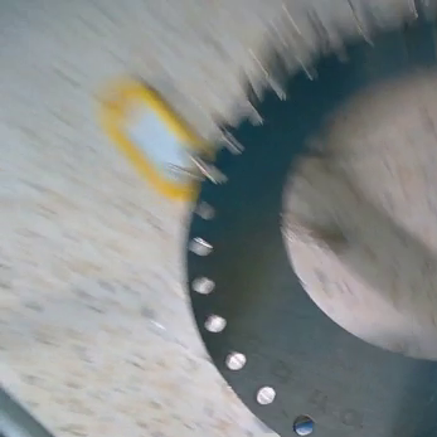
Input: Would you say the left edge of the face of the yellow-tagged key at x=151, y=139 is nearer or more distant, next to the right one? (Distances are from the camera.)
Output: More distant.
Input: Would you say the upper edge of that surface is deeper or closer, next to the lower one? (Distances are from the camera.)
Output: Deeper.
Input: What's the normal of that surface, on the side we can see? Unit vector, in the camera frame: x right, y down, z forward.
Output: x=-0.49, y=-0.09, z=-0.86
